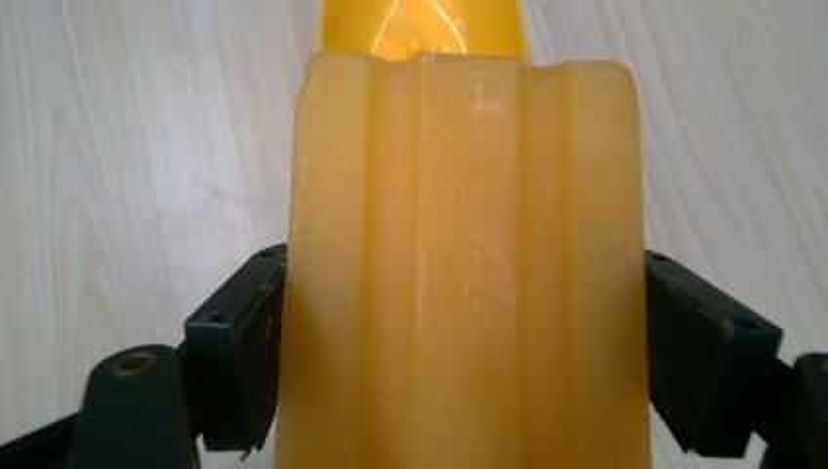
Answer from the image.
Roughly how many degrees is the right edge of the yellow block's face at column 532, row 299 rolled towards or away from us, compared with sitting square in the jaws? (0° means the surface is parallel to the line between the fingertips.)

0 deg

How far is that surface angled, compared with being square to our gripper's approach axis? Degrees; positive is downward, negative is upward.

-24

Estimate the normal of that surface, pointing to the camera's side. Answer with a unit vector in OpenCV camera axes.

x=0.00, y=-0.11, z=-0.99

